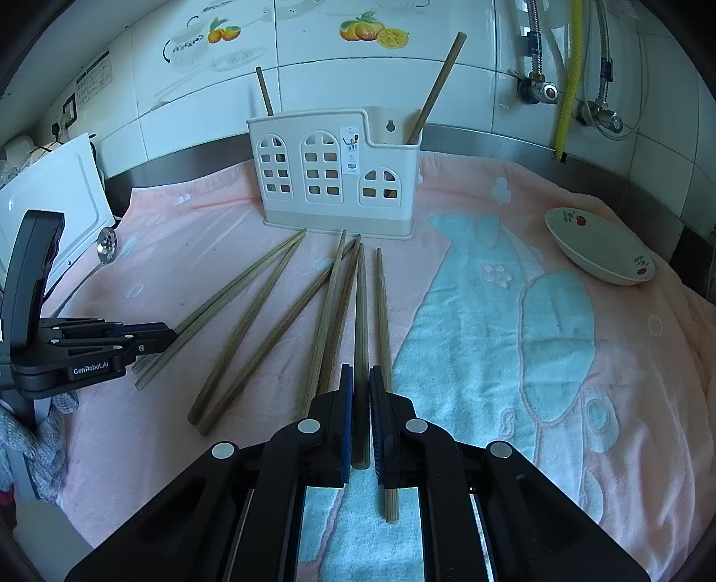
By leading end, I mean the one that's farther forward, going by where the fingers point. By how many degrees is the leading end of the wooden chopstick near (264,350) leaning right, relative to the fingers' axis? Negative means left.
27
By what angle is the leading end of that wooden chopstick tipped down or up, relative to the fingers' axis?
Up by 30°.
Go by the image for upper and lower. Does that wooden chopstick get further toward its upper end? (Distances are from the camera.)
Yes.
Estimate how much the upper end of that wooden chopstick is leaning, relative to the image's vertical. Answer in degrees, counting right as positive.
38
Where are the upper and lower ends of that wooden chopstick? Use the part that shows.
(331,267) and (201,434)
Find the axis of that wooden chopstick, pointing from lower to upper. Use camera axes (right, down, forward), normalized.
(0.41, -0.61, 0.68)
